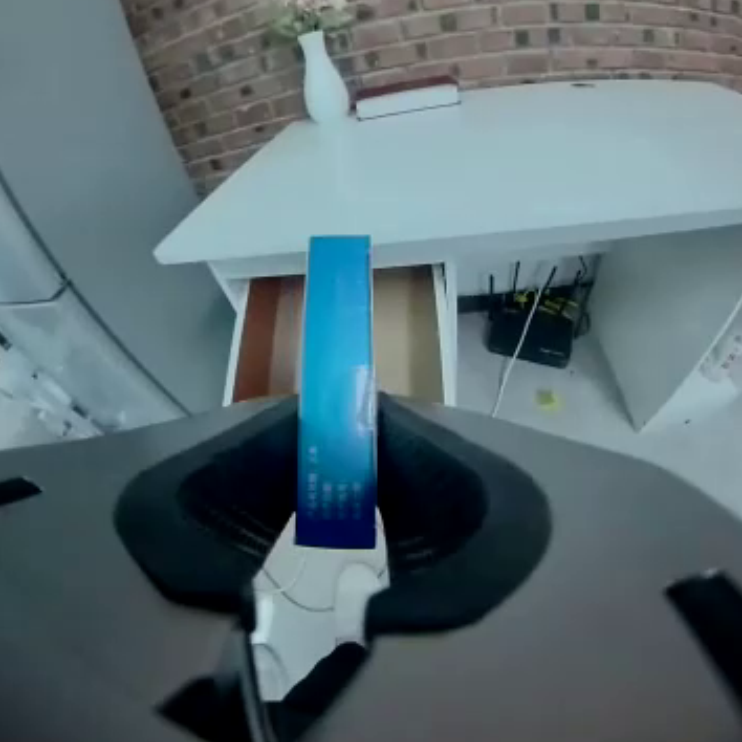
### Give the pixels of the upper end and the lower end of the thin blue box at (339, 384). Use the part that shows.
(340, 237) and (336, 548)

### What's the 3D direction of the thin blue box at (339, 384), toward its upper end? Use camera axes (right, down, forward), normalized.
(0.00, -1.00, -0.04)

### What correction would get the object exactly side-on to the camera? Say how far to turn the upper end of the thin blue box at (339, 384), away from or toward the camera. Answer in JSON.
{"turn": "away", "degrees": 5}

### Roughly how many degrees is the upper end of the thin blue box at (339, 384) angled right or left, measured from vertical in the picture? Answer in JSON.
{"direction": "right", "degrees": 1}

